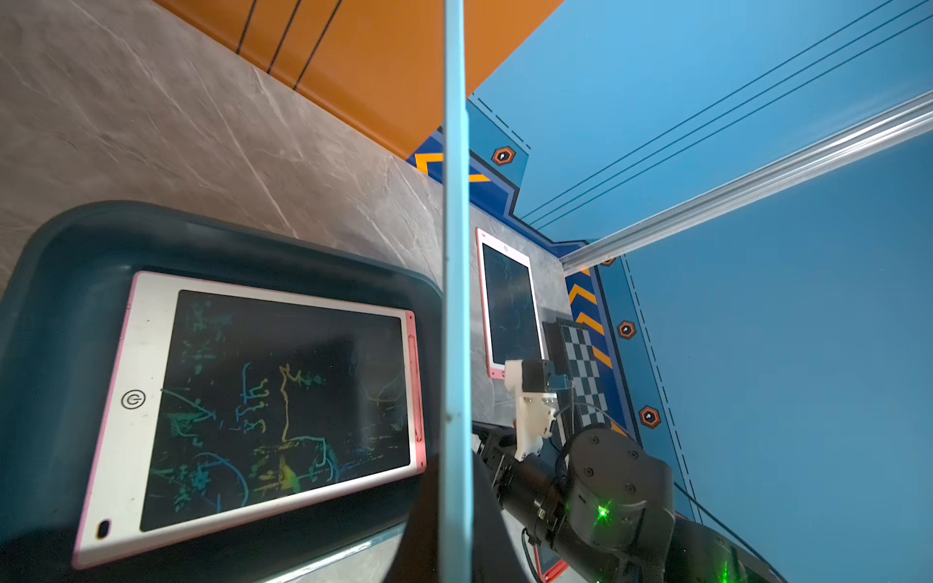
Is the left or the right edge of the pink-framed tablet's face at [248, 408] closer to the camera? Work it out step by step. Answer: Normal (right, down, forward): x=0.71, y=-0.31, z=-0.64
Result: the left edge
